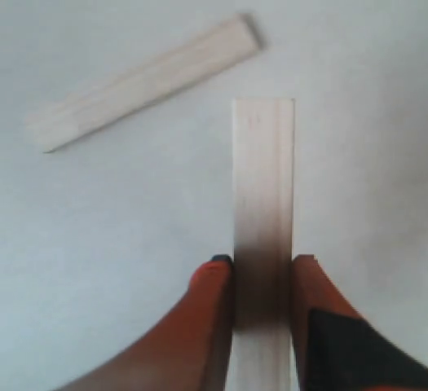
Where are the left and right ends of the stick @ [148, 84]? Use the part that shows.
[32, 139] and [253, 33]
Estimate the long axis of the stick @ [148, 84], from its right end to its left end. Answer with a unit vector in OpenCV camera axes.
(-0.89, 0.43, 0.14)
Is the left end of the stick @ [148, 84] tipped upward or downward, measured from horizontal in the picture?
down
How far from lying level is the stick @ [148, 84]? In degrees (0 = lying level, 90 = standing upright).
1°
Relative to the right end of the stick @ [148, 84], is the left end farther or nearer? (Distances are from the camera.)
farther
